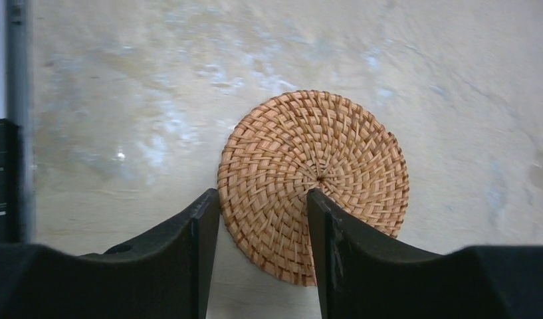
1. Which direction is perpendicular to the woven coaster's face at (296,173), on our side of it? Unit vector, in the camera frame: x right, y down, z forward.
(0.10, -0.14, -0.99)
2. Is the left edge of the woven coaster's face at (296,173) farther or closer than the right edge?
closer
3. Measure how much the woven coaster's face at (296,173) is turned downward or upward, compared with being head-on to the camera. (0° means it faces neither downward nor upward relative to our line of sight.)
upward by 5°
